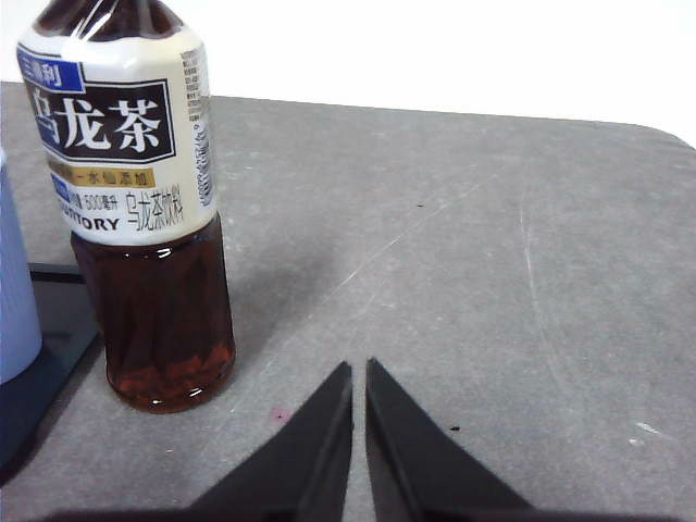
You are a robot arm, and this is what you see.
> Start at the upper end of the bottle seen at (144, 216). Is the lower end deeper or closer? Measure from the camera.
deeper
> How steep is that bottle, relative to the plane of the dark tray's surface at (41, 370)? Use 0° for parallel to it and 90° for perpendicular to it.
87°
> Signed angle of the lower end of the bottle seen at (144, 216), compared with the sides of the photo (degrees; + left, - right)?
-12
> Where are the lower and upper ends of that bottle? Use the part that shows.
(184, 408) and (99, 0)
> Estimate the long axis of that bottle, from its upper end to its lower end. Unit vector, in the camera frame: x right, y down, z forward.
[-0.05, 0.82, 0.57]
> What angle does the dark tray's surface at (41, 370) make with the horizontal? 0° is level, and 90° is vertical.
4°
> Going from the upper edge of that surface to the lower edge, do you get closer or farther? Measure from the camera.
closer
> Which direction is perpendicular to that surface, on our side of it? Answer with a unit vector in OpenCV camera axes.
[-0.01, -0.82, -0.57]
